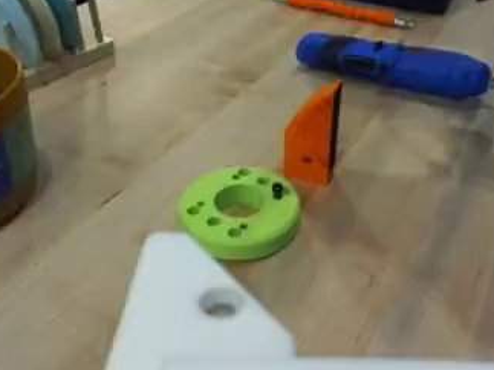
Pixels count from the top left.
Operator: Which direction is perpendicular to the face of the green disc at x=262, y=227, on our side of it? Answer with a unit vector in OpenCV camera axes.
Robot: [-0.05, -0.77, -0.64]
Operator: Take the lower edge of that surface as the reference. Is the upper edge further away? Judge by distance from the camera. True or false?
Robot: true
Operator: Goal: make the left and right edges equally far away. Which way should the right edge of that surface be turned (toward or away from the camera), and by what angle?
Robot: turn it 3 degrees away from the camera
